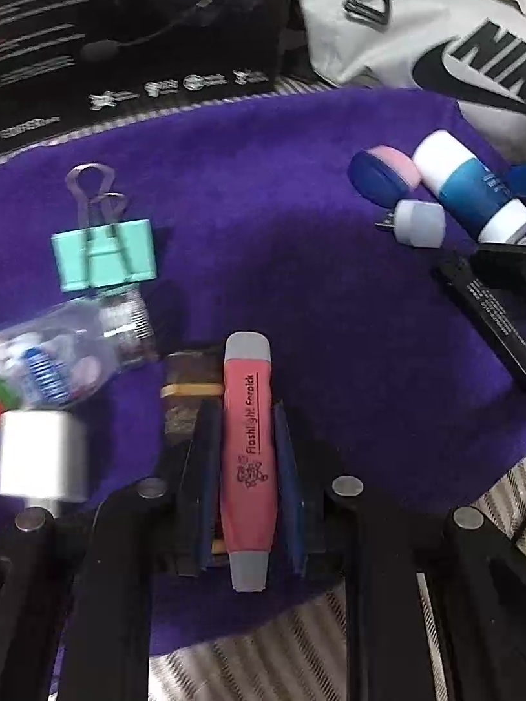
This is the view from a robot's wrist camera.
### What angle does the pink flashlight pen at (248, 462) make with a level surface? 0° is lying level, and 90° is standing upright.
3 degrees

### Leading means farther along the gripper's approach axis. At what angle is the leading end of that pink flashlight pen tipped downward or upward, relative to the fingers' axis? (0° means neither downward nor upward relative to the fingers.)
43 degrees upward

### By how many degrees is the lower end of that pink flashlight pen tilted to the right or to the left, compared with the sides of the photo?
1 degree to the right

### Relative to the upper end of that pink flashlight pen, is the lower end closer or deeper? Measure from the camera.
closer

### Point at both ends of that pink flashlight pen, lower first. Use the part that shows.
(249, 591) and (247, 332)

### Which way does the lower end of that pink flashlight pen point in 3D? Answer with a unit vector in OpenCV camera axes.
x=0.03, y=0.90, z=-0.43

